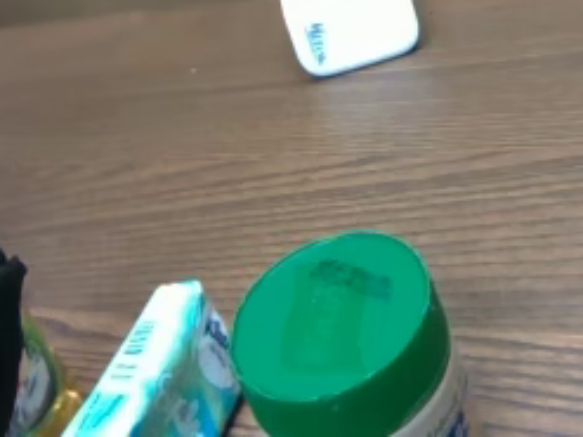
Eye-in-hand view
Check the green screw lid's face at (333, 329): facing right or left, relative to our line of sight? Left.
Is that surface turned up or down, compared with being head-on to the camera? Up.
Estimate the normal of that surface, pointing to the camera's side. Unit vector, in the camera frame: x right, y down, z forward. x=-0.33, y=-0.73, z=-0.60
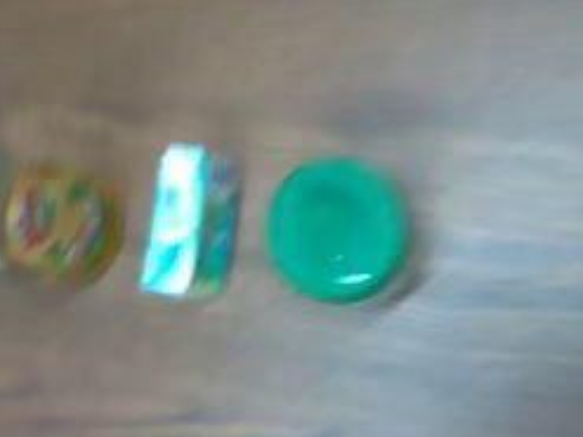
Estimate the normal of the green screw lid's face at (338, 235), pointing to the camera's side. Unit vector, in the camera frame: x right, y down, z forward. x=-0.23, y=-0.09, z=-0.97
